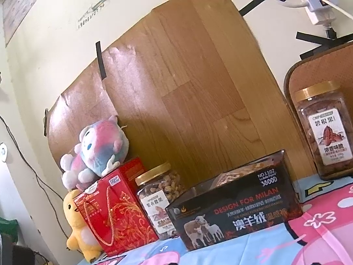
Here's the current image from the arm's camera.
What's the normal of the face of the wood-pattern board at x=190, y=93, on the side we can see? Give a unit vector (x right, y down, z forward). x=-0.42, y=0.16, z=-0.89
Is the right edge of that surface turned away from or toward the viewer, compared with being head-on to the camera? toward the viewer
